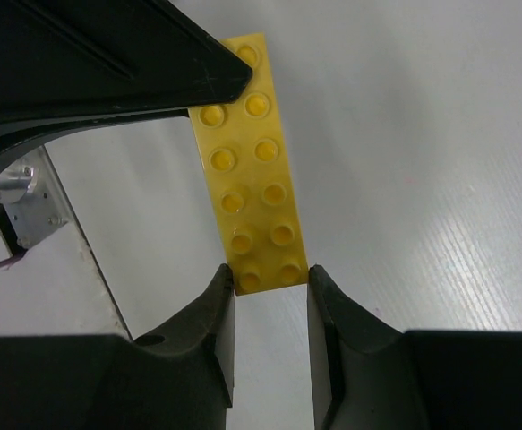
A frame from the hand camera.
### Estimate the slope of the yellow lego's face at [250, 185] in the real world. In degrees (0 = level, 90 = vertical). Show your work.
Normal (right, down, forward): (-0.03, 0.25, -0.97)
Up: (-0.38, 0.11, -0.92)
Result: 22°

